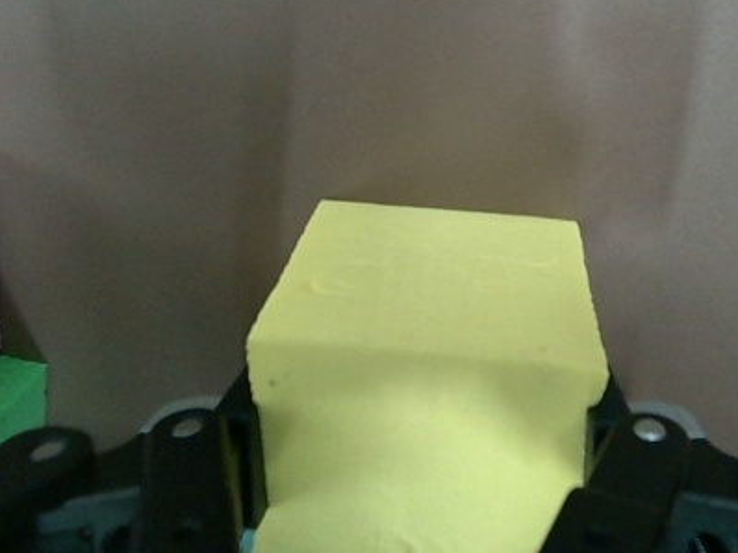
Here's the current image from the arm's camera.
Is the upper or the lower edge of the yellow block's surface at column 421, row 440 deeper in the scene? the lower edge
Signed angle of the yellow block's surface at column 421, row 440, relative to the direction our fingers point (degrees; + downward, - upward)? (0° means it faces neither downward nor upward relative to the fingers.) 9
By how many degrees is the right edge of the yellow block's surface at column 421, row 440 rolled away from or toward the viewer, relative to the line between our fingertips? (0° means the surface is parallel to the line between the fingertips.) 1 degree toward the viewer
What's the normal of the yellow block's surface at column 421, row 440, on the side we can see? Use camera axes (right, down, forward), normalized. x=-0.16, y=0.45, z=-0.88
